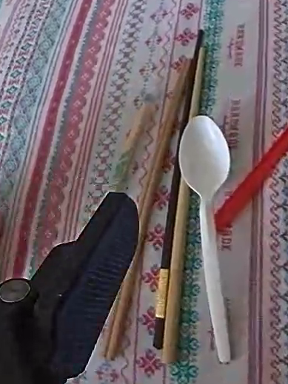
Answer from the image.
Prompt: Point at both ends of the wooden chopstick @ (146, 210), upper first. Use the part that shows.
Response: (185, 59) and (114, 360)

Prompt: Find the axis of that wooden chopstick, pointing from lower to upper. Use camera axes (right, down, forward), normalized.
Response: [0.25, -0.93, 0.26]

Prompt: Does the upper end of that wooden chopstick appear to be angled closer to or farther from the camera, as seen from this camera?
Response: Farther.

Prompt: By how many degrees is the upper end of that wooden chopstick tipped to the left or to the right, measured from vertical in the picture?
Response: Right by 13°.

